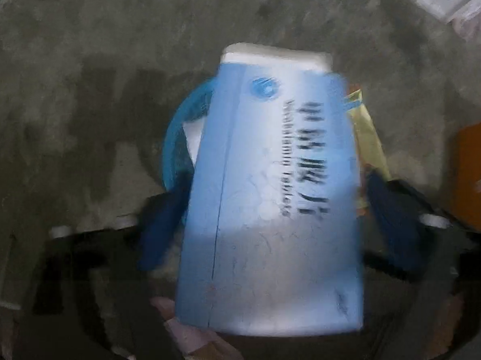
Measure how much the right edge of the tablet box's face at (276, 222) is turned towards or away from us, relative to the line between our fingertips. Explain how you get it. Normal (right, down, forward): (-0.08, -0.34, -0.94)
Line between the fingertips: (0.99, 0.03, -0.14)
Result: Away by 3 degrees
